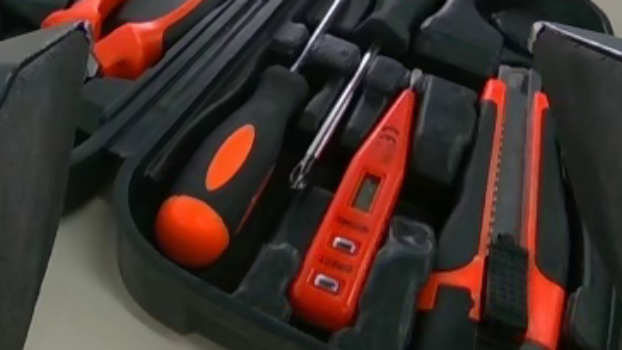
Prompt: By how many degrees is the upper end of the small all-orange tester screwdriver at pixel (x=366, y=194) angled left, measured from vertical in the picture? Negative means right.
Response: -23

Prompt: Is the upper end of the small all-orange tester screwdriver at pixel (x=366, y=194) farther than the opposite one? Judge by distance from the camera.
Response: yes

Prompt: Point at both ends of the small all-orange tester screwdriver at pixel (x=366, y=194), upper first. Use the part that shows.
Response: (x=417, y=71) and (x=311, y=324)

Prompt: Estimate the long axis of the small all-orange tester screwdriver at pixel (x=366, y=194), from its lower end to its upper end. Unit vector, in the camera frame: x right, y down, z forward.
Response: x=0.35, y=-0.63, z=0.70

